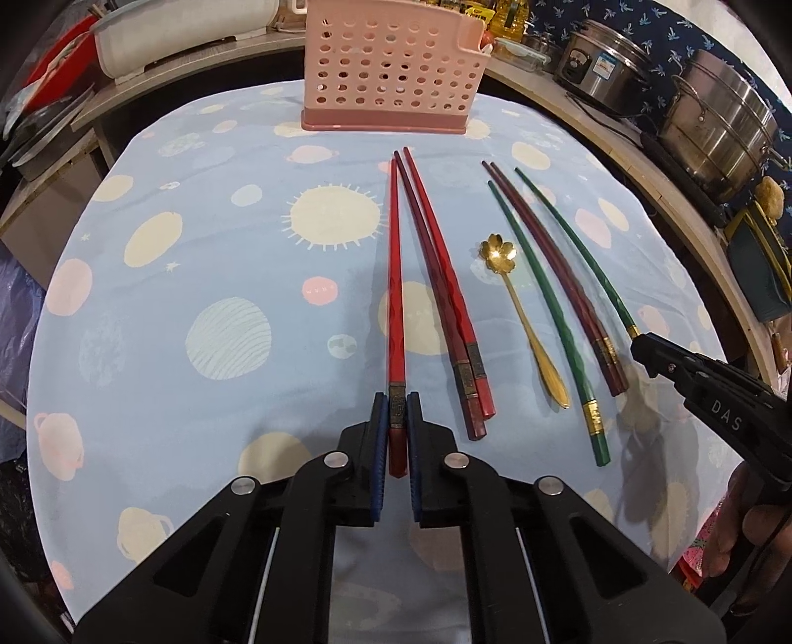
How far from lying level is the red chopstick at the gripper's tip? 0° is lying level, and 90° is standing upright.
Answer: 6°
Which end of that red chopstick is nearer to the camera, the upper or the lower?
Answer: lower
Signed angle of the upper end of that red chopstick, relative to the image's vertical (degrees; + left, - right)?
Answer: 1
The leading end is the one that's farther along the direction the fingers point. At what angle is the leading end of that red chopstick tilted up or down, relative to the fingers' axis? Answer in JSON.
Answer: {"direction": "up", "degrees": 40}
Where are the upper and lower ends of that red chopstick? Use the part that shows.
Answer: x=392, y=154 and x=397, y=478
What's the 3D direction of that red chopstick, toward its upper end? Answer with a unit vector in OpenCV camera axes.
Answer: x=-0.01, y=-0.82, z=0.57
